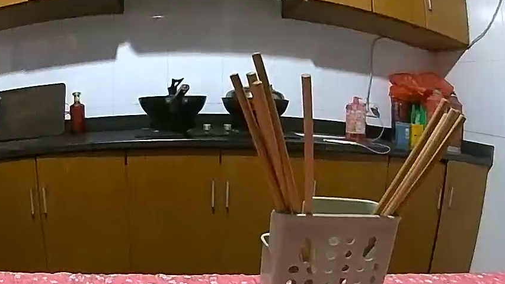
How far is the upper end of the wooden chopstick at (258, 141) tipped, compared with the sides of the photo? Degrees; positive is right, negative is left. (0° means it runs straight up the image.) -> -20
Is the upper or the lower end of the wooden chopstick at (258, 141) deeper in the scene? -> the lower end
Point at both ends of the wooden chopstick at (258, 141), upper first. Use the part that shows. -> (233, 74) and (281, 210)
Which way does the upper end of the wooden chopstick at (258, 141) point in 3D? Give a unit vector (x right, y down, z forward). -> (-0.32, -0.91, -0.26)
